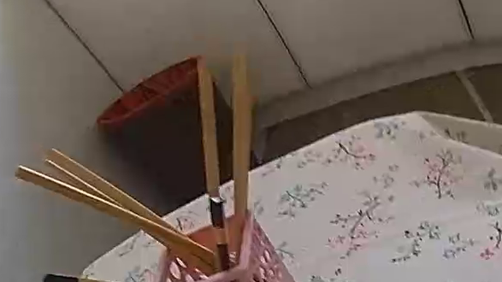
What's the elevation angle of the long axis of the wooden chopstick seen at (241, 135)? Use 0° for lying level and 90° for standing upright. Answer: 53°
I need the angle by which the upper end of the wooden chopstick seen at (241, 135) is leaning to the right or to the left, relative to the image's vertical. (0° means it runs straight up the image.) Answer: 0°
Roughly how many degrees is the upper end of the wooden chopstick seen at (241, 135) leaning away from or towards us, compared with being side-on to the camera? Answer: 0°
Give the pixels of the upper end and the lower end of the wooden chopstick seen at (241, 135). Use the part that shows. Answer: (242, 53) and (241, 219)
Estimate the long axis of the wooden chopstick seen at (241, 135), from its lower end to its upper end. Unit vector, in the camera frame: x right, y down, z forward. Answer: (0.00, -1.00, -0.01)
